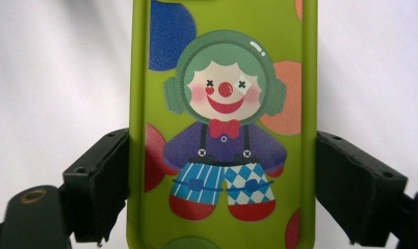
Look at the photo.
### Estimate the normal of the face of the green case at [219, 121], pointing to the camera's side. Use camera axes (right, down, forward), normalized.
x=0.05, y=-0.05, z=-1.00

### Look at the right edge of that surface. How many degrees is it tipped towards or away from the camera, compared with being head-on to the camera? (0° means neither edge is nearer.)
6 degrees away

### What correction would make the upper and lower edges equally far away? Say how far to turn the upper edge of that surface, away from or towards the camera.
turn it 3 degrees towards the camera

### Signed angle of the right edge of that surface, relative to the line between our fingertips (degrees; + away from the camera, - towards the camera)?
0

